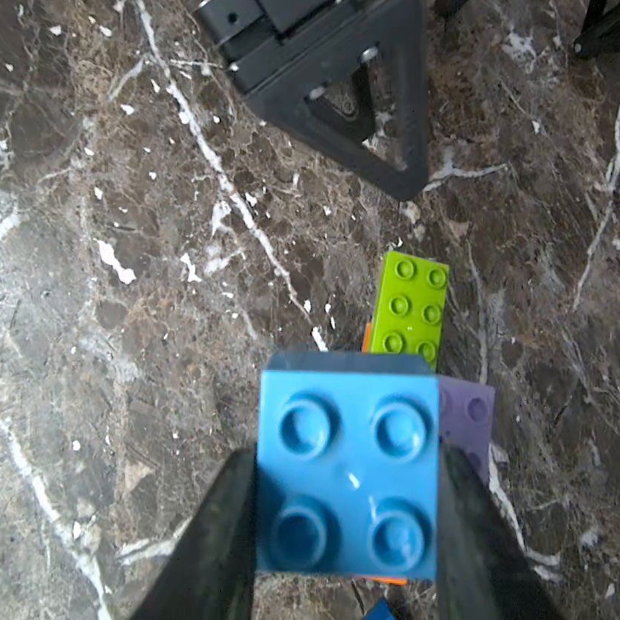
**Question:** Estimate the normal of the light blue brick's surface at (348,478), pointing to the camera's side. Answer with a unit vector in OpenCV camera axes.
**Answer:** (0.01, 0.01, -1.00)

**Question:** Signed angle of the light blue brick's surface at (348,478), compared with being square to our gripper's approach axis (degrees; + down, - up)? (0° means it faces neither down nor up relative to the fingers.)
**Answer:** -39

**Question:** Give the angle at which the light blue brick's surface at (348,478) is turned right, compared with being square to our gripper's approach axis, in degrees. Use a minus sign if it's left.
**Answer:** 5

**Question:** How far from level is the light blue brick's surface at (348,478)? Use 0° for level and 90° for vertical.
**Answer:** 7 degrees

